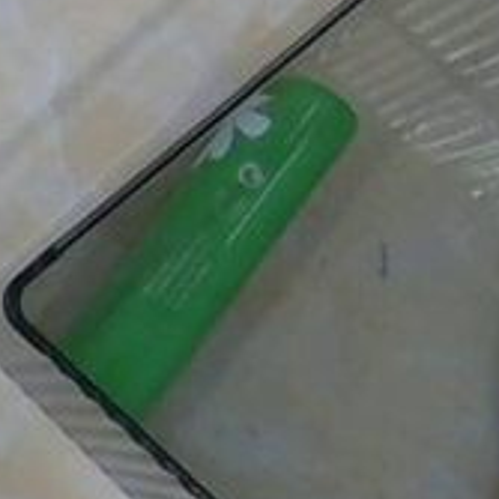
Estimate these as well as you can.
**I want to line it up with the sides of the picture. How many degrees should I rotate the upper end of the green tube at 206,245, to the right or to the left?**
turn it 38 degrees left

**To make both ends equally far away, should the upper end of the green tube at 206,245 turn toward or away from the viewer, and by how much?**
turn it 14 degrees toward the viewer

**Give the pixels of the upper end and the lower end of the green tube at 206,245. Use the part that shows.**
327,88 and 93,390

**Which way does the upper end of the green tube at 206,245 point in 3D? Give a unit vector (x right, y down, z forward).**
x=0.54, y=-0.81, z=0.24

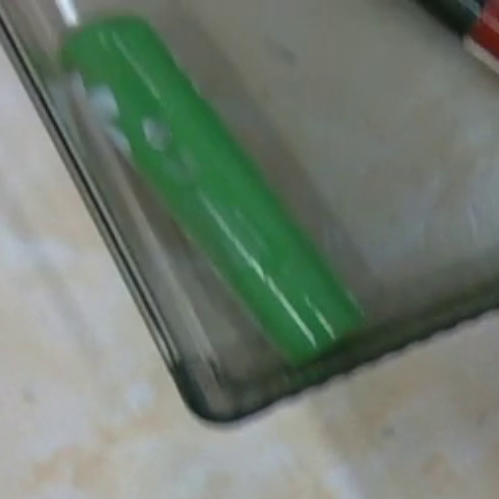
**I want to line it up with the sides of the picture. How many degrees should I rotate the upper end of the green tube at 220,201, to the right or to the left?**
turn it 37 degrees right

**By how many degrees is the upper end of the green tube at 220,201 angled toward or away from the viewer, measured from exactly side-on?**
5 degrees away

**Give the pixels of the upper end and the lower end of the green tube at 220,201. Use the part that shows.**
85,24 and 330,347

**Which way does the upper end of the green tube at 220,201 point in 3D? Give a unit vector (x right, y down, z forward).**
x=-0.56, y=-0.82, z=0.03

